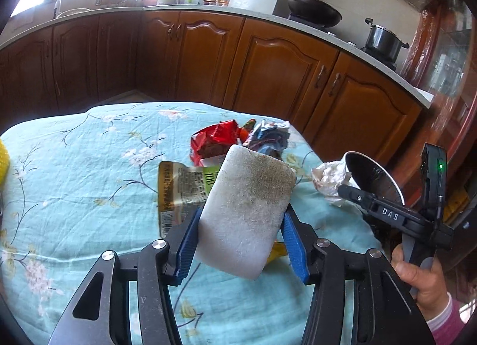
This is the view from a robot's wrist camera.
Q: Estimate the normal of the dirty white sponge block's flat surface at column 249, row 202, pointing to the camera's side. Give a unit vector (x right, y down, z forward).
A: (0.03, -0.23, -0.97)
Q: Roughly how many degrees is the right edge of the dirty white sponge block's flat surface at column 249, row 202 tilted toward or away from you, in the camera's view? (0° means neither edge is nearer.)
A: Away from me by 5 degrees
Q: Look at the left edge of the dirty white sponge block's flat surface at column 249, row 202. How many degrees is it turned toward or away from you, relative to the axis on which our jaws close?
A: Toward me by 2 degrees
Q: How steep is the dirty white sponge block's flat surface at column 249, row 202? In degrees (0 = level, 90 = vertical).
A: 33 degrees
